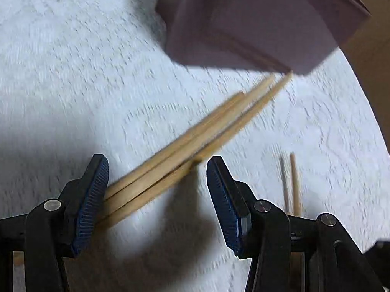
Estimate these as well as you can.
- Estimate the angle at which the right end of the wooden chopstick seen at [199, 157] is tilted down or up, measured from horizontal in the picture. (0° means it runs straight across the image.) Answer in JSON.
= {"direction": "up", "degrees": 38}
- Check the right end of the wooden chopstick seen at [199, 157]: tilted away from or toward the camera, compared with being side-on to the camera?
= away
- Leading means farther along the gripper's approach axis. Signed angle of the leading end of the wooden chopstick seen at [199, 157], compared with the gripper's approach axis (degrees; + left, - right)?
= -53
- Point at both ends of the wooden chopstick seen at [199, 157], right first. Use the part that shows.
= [292, 74] and [98, 228]
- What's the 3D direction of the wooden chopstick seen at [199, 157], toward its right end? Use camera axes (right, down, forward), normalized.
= [0.68, -0.51, 0.53]
